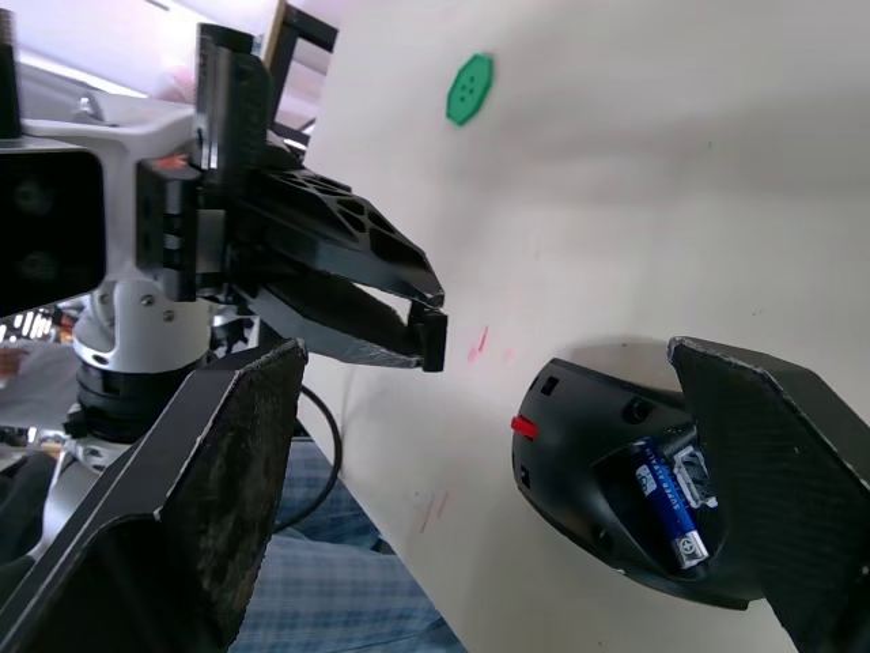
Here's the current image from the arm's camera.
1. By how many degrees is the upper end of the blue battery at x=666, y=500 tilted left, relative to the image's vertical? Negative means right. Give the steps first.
Ends: upper x=638, y=442; lower x=697, y=564
Result: 26
